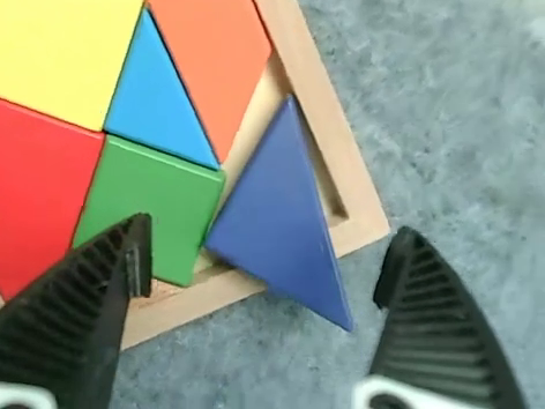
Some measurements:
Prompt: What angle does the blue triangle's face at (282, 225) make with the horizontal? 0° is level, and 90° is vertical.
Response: 7 deg.

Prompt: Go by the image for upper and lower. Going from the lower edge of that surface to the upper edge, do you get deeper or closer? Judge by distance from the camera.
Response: Closer.

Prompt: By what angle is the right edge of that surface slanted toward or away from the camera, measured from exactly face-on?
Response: 7 deg away.

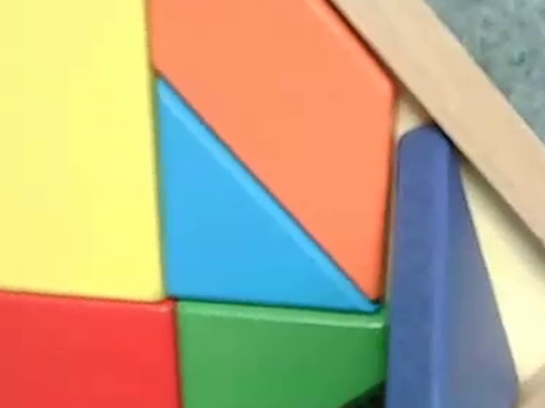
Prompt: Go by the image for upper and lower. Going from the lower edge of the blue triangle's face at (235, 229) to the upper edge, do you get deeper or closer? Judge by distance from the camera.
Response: Closer.

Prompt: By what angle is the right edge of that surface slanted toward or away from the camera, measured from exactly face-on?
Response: 21 deg toward.

